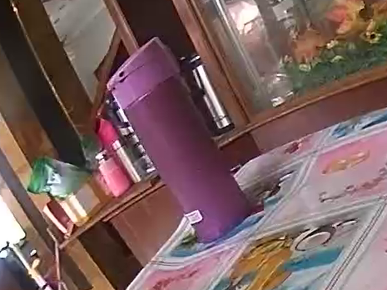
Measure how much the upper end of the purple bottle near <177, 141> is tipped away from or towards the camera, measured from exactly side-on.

4 deg towards

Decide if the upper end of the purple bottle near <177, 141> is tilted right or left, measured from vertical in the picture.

left

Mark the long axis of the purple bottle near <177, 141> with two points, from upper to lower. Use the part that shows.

<131, 52> and <229, 231>

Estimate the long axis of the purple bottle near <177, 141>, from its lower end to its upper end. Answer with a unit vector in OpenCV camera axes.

(-0.51, -0.85, -0.09)

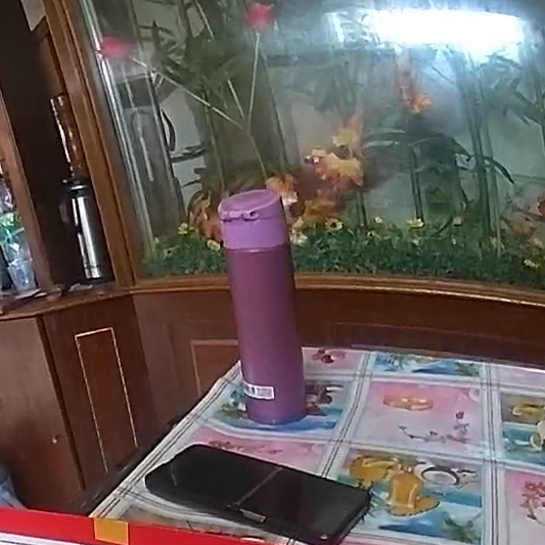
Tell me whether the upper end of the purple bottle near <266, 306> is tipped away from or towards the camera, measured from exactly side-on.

towards

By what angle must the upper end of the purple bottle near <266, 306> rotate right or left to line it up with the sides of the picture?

turn it 6 deg right

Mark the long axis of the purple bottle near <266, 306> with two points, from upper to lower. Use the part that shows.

<250, 190> and <275, 424>

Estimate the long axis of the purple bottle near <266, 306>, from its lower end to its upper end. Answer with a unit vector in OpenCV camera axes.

(-0.08, -0.98, -0.17)

